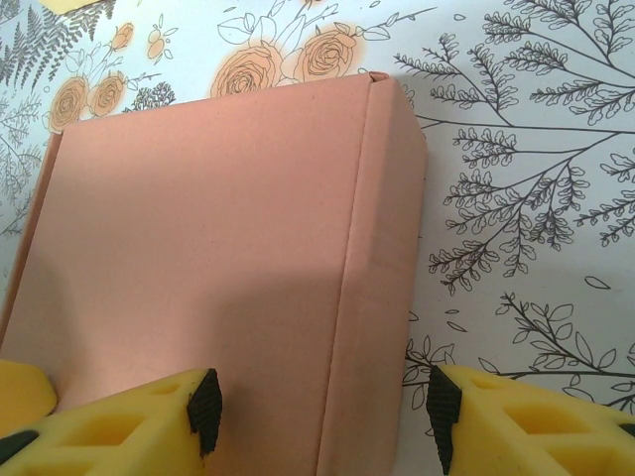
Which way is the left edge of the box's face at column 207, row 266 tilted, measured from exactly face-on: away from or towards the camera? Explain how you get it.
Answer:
Normal (right, down, forward): [-0.44, -0.22, -0.87]
Result: away from the camera
